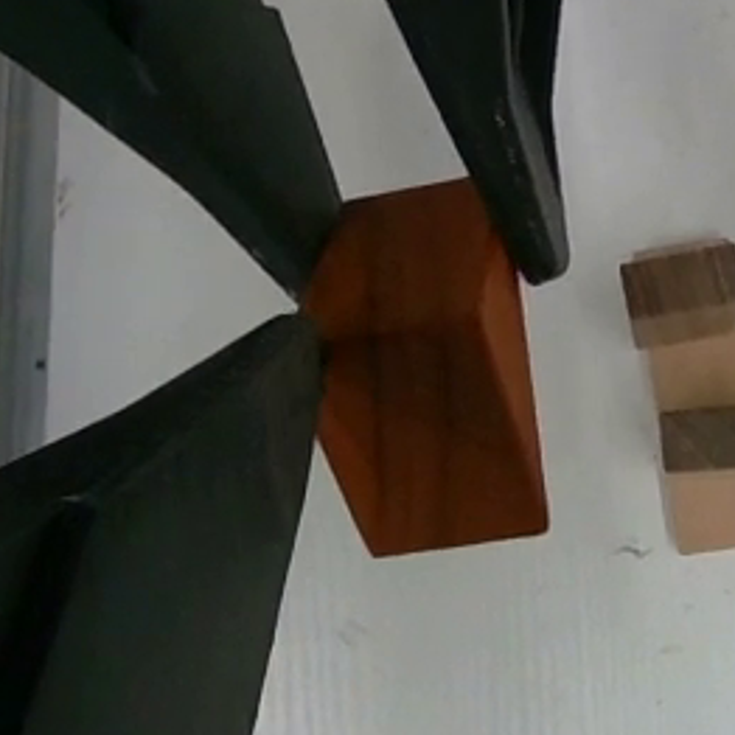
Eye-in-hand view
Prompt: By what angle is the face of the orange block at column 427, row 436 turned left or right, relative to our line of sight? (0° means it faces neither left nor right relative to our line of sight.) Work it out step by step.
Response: Normal (right, down, forward): (-0.17, 0.59, -0.79)
Result: 9 degrees left

